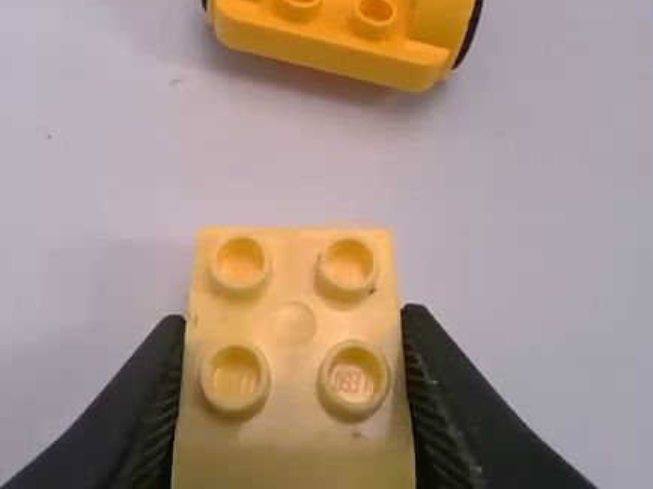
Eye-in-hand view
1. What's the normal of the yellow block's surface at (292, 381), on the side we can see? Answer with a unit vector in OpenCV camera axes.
(0.08, -0.34, -0.94)
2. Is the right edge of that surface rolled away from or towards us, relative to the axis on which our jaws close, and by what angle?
Away by 2 deg
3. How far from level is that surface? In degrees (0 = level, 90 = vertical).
7 deg
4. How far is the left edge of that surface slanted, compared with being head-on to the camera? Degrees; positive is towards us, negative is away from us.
2
